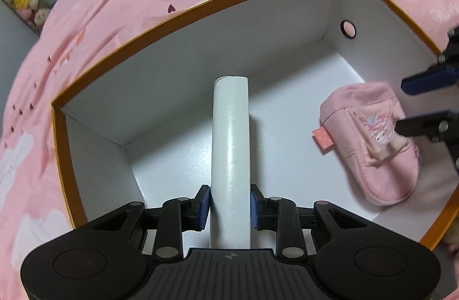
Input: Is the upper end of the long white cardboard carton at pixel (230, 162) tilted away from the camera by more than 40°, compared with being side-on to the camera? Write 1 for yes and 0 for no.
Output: 0
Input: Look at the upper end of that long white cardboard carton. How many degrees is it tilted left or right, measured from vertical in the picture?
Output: 0°
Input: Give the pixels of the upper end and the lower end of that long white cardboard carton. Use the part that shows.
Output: (229, 76) and (230, 249)
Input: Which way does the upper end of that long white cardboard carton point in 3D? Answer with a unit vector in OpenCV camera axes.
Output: x=0.00, y=-0.95, z=0.31
